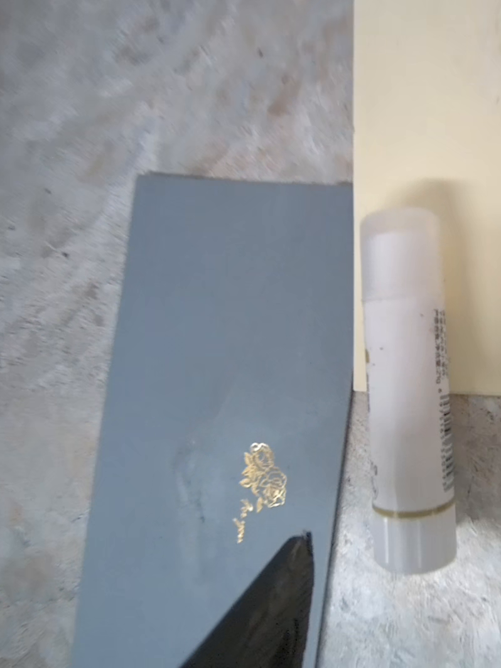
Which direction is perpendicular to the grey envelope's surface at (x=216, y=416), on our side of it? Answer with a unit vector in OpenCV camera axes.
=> (-0.63, -0.04, -0.78)
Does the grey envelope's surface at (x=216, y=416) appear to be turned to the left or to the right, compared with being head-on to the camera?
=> left
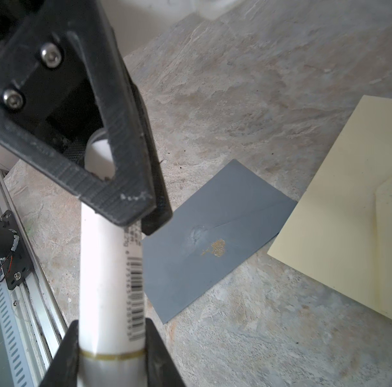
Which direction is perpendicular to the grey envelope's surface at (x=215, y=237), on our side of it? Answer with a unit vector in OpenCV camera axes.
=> (-0.17, -0.45, -0.88)
